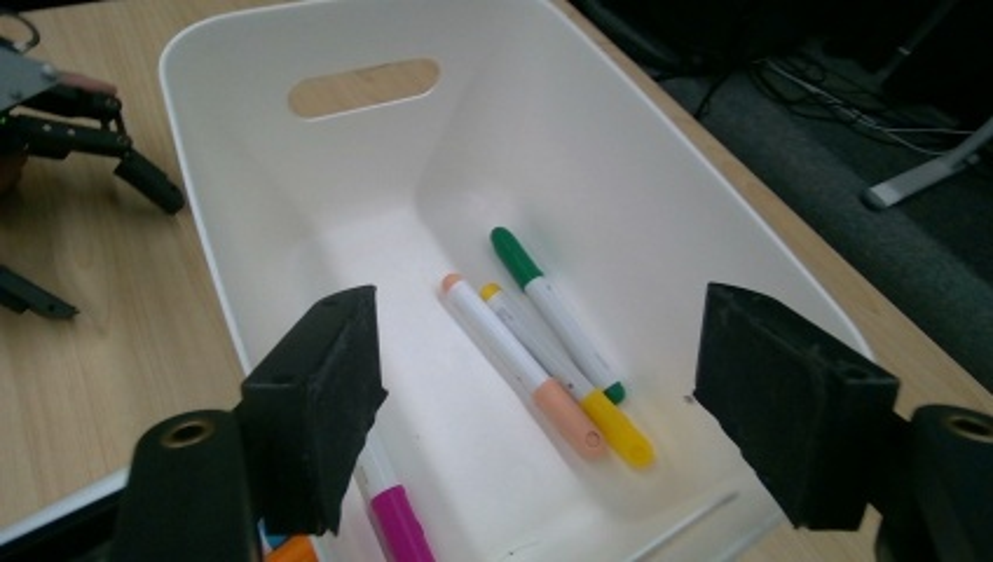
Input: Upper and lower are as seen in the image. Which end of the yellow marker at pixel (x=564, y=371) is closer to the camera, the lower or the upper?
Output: lower
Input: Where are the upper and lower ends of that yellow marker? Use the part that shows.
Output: (x=485, y=286) and (x=651, y=463)
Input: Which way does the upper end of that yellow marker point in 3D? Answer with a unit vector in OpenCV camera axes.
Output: (-0.64, -0.66, 0.39)
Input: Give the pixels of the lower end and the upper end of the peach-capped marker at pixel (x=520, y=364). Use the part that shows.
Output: (x=602, y=455) and (x=444, y=278)
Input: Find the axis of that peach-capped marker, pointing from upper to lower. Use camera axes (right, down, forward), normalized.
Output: (0.64, 0.68, -0.35)
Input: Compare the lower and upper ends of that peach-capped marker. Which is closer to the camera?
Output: lower
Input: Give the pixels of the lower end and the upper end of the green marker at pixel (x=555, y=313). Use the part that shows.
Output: (x=619, y=402) and (x=494, y=228)
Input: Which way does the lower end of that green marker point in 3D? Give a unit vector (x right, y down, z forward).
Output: (0.53, 0.76, -0.38)
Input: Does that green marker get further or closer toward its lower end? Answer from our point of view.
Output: closer
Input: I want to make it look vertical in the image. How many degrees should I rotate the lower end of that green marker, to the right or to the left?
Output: turn it 36 degrees left
